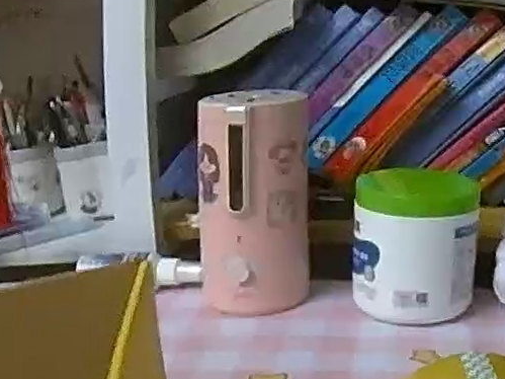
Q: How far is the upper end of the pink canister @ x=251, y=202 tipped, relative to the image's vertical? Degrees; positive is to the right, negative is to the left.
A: -1
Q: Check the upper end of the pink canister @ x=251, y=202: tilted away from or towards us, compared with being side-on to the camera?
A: towards us
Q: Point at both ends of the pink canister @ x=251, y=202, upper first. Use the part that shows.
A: x=251, y=91 and x=255, y=314
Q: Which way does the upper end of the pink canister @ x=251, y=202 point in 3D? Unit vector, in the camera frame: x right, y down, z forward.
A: (-0.04, -0.97, -0.24)
